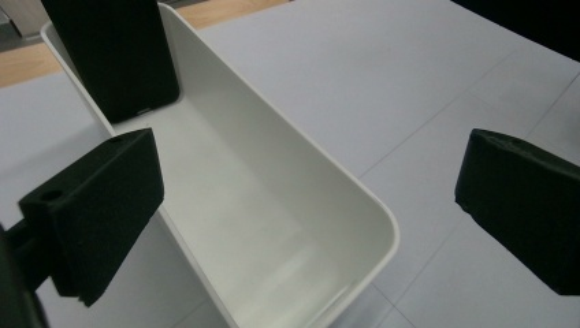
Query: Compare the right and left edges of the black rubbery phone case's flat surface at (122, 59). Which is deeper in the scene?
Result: Right
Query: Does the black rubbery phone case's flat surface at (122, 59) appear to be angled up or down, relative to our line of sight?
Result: Down
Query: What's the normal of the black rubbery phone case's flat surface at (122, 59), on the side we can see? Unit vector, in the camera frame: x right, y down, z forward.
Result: (0.63, 0.56, -0.53)
